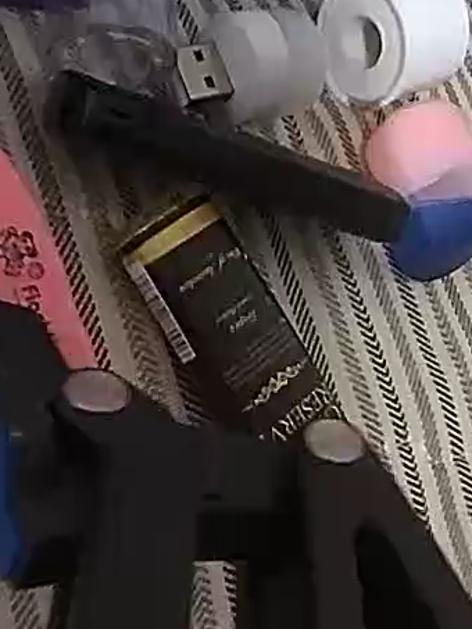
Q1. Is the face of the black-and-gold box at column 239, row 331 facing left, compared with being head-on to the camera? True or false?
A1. false

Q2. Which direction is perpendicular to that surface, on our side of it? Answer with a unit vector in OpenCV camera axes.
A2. (0.50, -0.30, -0.81)

